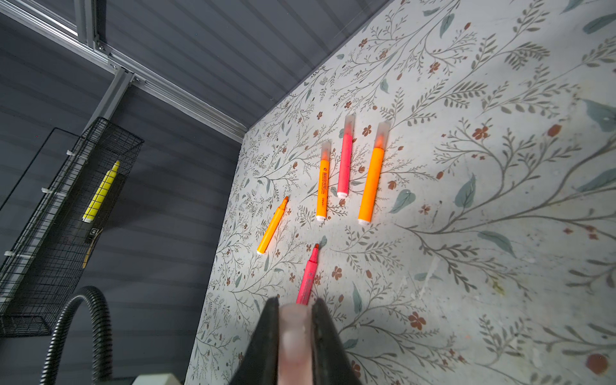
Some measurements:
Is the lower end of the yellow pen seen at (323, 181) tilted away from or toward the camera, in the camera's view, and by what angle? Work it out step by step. Ends: lower (320, 221); upper (326, 140)
Axis, upper to lower (right, down, forward): (-0.09, 0.92, -0.39)
Result: Toward by 27°
